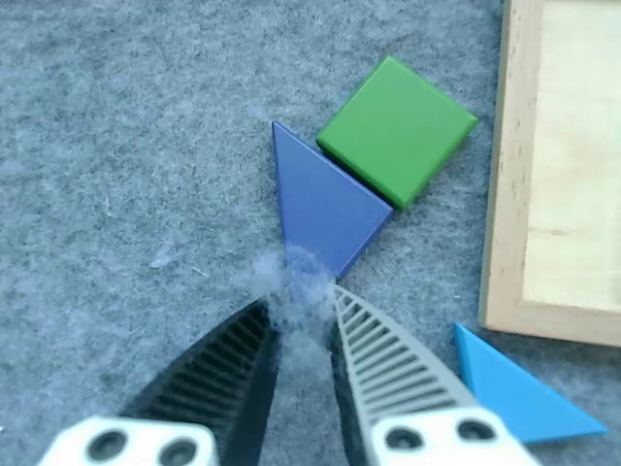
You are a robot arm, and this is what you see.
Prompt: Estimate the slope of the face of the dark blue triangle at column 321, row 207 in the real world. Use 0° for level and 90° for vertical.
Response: 1°

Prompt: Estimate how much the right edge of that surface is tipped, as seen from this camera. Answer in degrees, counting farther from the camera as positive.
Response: -4

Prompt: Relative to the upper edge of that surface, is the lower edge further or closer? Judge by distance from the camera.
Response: Closer

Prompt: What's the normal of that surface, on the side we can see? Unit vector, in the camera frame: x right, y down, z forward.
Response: x=-0.09, y=-0.12, z=-0.99

